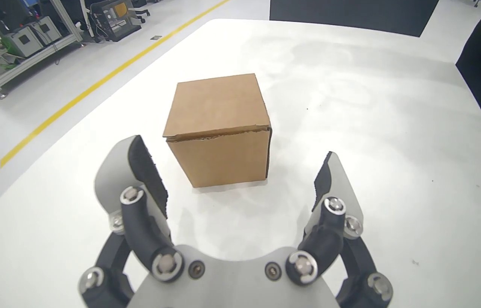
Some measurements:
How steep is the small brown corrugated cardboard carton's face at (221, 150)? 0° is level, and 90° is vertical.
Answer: 86 deg.
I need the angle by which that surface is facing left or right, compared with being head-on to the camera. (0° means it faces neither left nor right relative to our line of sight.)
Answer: 3 deg right.
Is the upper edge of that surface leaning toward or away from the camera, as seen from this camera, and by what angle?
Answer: 49 deg toward the camera.
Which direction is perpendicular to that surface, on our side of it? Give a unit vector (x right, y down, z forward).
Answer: (0.10, 0.77, -0.63)
